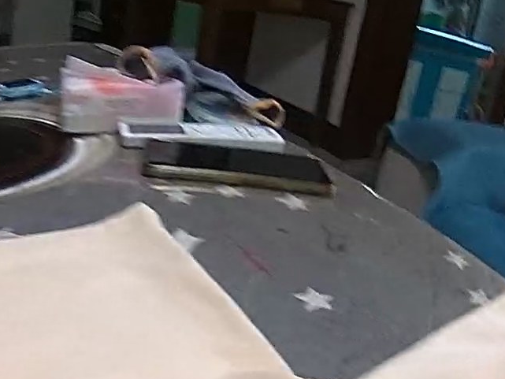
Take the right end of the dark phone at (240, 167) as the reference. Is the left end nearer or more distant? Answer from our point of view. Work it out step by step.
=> Ends: left (144, 159); right (335, 178)
Axis, right to left (right, down, forward): [-0.97, -0.09, -0.21]
Result: nearer
